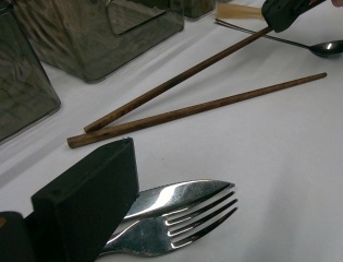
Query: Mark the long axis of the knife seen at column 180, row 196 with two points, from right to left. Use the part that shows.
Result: column 232, row 181 and column 121, row 211
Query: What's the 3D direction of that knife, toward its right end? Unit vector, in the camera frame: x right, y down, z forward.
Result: (0.98, -0.18, 0.09)
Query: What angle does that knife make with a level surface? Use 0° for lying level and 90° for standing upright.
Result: 1°
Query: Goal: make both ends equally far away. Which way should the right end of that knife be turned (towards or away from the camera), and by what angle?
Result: turn it towards the camera by 5°
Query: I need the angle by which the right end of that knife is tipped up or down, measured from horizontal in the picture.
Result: up by 15°
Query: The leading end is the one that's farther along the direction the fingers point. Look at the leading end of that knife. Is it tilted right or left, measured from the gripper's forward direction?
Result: right
